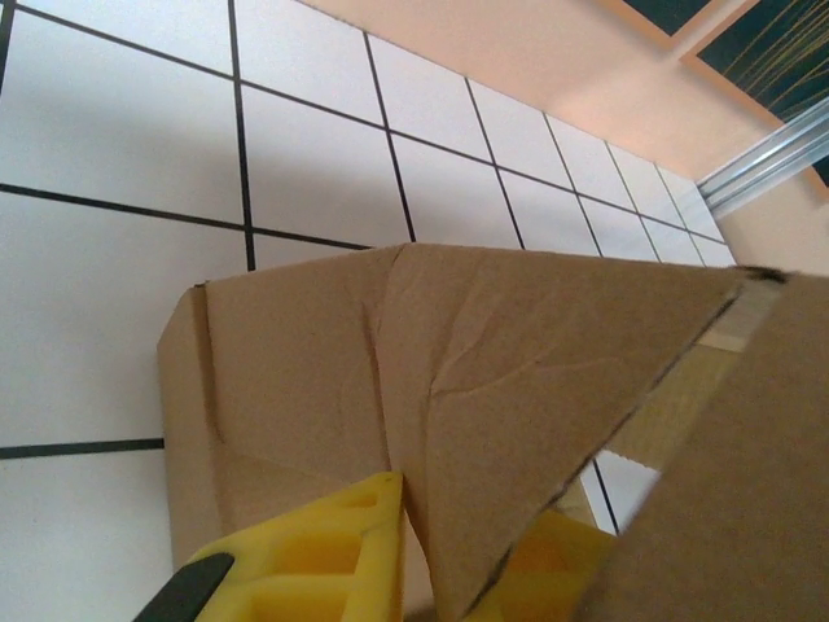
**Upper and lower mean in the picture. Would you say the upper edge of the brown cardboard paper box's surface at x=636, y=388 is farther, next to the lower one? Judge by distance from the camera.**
Yep

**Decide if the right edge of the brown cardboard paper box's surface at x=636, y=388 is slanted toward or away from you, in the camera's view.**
Toward

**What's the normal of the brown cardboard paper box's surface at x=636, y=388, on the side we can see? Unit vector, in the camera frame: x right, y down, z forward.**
[-0.73, -0.40, -0.56]

